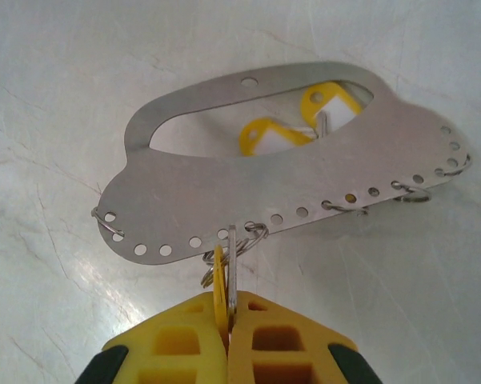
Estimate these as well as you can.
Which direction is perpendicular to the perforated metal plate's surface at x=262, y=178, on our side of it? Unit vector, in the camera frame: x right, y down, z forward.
x=-0.06, y=-0.39, z=-0.92

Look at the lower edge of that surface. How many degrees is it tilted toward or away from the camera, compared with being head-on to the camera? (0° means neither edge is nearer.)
25° toward

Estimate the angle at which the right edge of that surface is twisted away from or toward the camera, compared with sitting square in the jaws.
6° toward

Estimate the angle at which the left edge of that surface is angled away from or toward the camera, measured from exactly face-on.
0°

